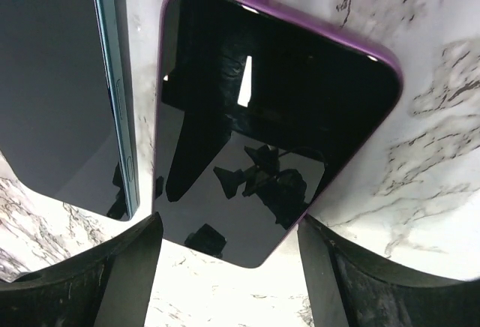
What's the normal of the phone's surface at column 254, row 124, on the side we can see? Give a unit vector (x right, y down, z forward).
x=-0.19, y=0.70, z=-0.69

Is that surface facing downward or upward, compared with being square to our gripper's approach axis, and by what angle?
1° up

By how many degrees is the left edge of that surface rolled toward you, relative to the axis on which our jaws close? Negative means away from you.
-11

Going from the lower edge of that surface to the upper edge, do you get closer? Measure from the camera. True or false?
true

